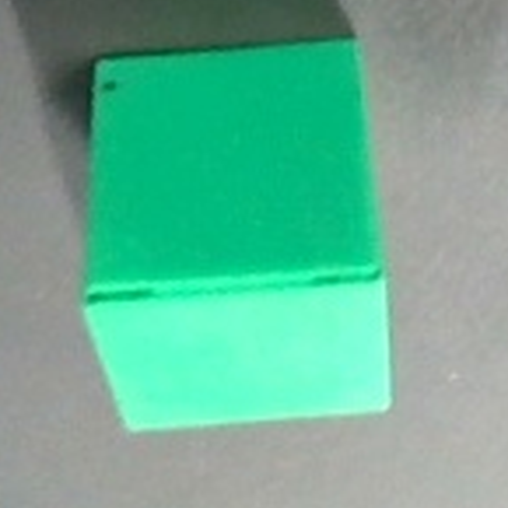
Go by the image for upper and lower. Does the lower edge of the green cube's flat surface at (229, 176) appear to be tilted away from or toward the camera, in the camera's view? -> toward the camera
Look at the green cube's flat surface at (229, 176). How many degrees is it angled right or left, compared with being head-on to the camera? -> 8 degrees left
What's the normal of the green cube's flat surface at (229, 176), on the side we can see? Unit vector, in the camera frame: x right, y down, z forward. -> [-0.10, -0.46, -0.88]
